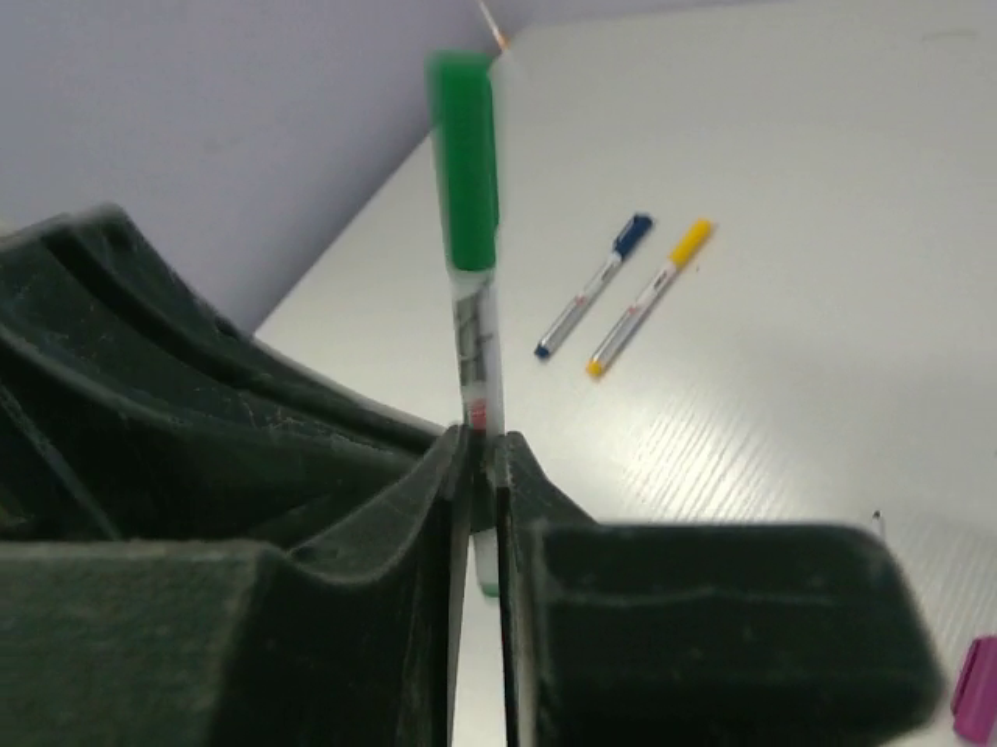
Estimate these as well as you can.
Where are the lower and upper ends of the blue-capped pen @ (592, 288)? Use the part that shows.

(539, 357) and (648, 216)

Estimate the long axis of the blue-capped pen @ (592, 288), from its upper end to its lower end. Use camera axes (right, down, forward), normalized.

(-0.61, 0.78, -0.16)

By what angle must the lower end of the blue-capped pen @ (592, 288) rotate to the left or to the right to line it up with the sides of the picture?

turn it 38° right

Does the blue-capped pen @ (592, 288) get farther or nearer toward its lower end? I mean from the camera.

nearer

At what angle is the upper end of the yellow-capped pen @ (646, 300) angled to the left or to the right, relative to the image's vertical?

38° right

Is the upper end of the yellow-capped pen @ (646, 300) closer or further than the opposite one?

further

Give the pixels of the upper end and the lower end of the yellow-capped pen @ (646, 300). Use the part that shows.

(708, 220) and (589, 374)

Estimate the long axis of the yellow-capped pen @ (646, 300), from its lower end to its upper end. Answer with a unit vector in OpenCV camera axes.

(0.62, -0.77, 0.15)

